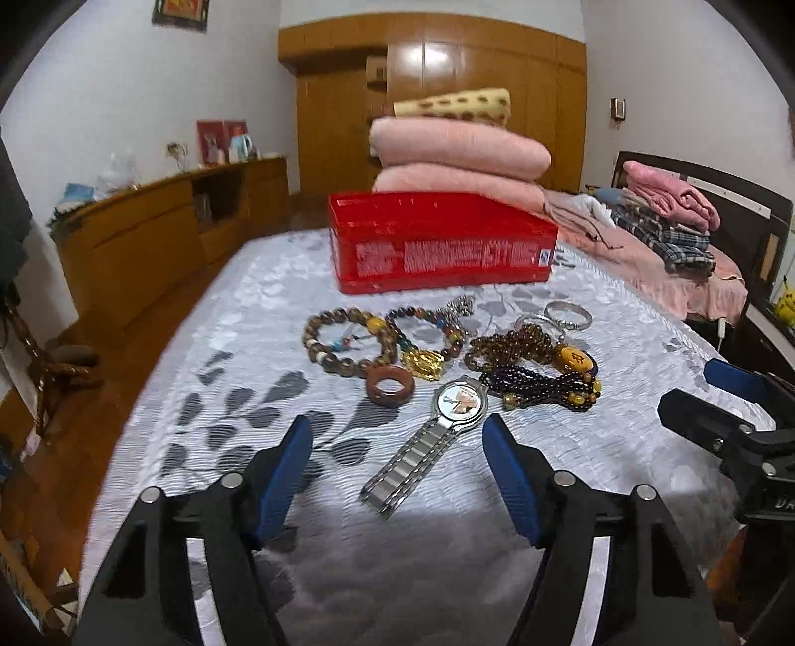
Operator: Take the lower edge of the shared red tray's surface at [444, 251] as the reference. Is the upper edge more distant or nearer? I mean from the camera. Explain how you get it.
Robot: Normal (right, down, forward): [0.24, 0.50, -0.83]
Result: Nearer
